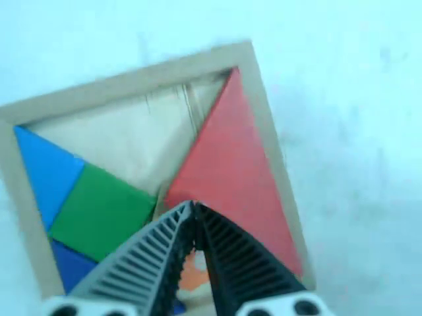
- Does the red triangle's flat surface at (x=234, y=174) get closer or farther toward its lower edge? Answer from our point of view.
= Farther.
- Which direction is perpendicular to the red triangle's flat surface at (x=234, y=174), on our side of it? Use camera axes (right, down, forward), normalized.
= [0.07, 0.10, -0.99]
